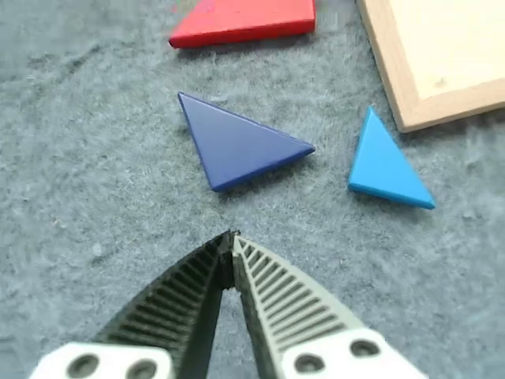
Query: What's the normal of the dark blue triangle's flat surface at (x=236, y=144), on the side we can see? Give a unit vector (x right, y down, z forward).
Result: [-0.13, -0.14, -0.98]
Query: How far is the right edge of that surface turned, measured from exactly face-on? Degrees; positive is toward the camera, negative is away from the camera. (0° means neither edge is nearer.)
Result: 10
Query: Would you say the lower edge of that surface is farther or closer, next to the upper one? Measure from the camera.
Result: Closer.
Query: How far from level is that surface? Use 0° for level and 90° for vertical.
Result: 2°.
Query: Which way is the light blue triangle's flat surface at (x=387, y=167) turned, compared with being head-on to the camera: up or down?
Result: Up.
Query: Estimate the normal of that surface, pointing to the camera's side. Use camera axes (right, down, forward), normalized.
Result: [-0.15, -0.21, -0.97]
